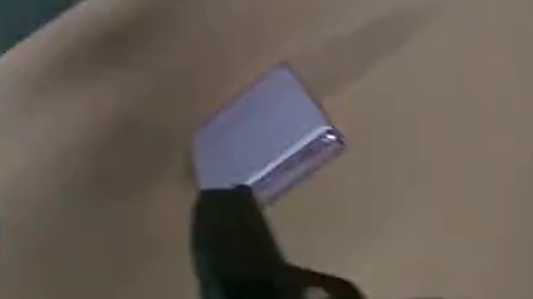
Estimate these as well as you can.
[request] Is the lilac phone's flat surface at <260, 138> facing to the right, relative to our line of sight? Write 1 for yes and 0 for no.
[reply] 0
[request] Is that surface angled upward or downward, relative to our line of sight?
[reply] Up
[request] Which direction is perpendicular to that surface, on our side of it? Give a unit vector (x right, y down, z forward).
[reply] (-0.58, -0.64, -0.50)
